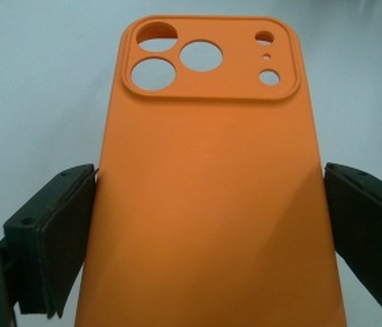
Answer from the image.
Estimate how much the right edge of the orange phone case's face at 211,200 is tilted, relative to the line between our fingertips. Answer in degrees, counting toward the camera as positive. 0
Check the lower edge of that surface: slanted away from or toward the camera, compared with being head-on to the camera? Toward
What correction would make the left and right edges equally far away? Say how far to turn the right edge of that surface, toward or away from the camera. Turn it 6 degrees toward the camera
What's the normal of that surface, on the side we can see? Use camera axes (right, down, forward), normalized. x=0.04, y=-0.38, z=-0.92
